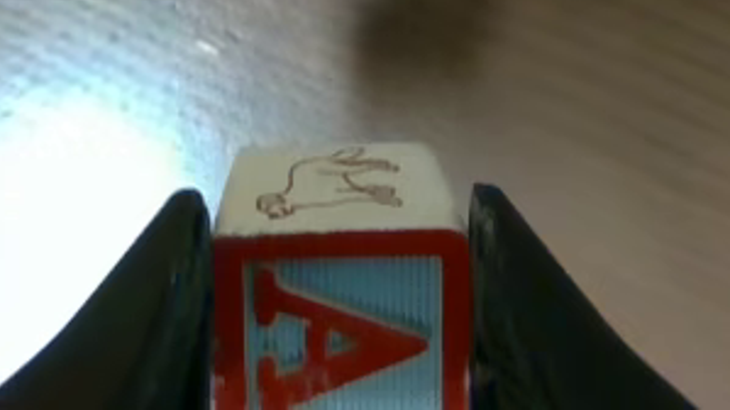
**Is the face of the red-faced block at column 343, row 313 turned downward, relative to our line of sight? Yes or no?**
yes

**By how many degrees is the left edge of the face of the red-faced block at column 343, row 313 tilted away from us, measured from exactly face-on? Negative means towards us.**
-4

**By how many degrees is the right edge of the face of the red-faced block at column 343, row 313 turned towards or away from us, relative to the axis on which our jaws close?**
away by 3 degrees

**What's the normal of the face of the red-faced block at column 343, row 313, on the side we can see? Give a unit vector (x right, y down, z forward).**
(0.10, 0.20, -0.97)

